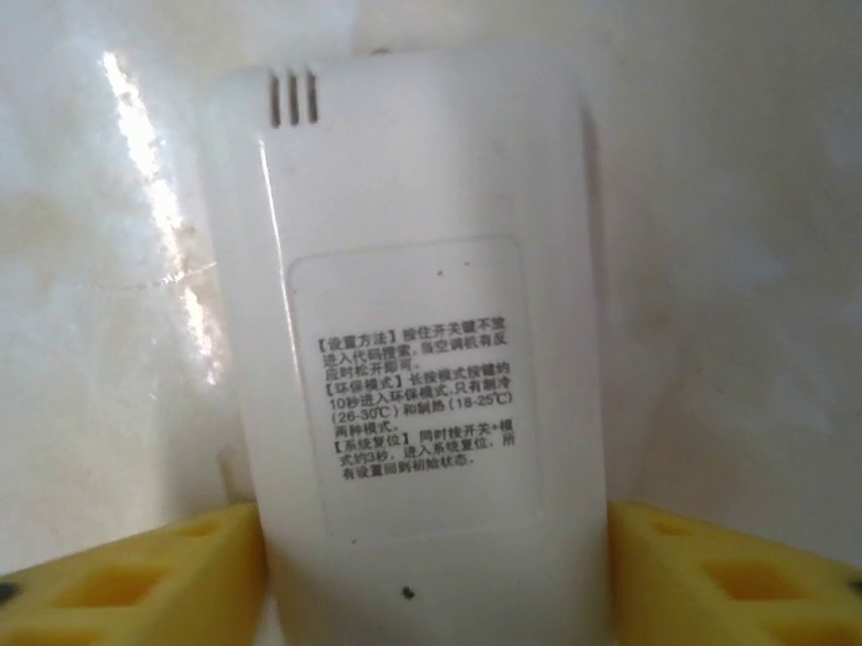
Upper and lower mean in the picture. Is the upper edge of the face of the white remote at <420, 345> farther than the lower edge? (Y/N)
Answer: N
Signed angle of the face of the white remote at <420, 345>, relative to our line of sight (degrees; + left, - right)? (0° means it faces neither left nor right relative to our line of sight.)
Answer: -2
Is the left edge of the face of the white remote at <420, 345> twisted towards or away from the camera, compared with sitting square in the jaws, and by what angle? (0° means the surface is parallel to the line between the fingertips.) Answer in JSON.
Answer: {"direction": "towards", "degrees": 3}
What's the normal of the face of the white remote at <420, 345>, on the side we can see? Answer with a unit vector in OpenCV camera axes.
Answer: (0.05, 0.14, -0.99)
